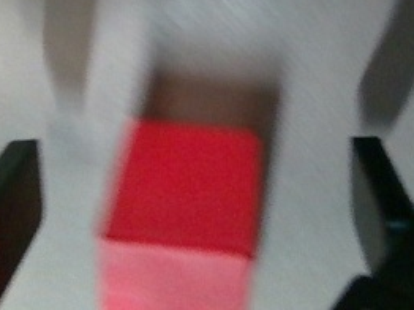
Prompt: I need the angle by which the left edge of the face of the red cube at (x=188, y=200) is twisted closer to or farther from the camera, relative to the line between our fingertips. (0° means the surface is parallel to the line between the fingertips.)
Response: 5° closer.

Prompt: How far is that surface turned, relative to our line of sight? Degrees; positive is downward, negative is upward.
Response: -43

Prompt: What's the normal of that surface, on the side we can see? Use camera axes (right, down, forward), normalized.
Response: x=0.05, y=-0.72, z=-0.69

